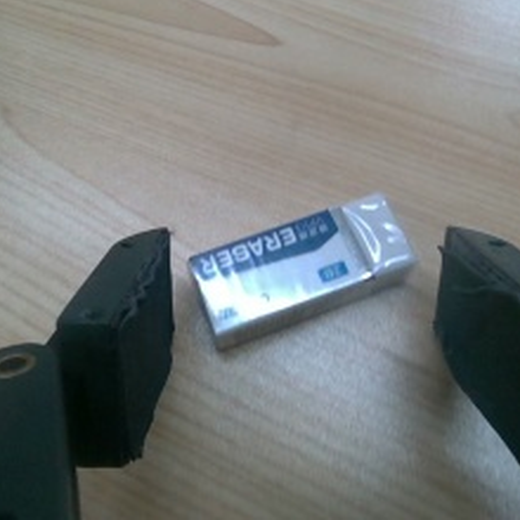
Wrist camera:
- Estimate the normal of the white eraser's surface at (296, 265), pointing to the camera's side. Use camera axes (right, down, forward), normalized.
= [-0.02, -0.37, -0.93]
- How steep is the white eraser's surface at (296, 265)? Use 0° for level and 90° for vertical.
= 0 degrees.
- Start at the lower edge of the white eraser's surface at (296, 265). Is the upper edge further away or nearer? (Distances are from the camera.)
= Further away.
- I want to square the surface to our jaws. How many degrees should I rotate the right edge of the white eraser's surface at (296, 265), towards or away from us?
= Turn it away from us by 1 degree.
